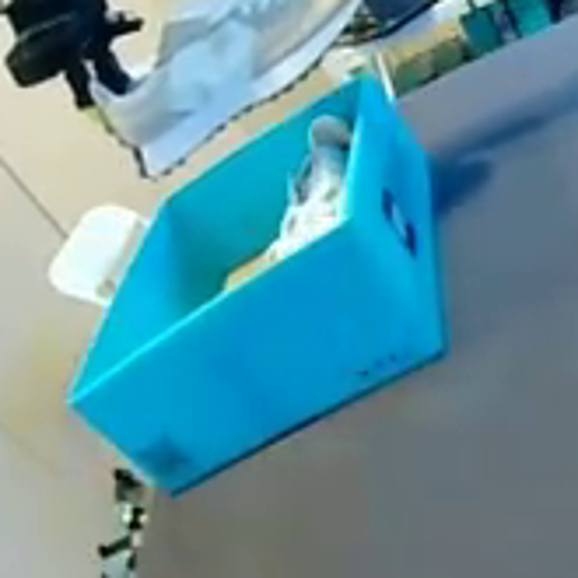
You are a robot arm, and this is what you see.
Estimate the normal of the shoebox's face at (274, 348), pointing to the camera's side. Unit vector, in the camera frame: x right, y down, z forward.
[-0.07, 0.57, -0.82]

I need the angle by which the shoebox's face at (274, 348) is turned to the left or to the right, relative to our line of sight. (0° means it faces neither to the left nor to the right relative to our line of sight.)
left by 5°

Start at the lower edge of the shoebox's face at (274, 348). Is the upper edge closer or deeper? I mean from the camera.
closer

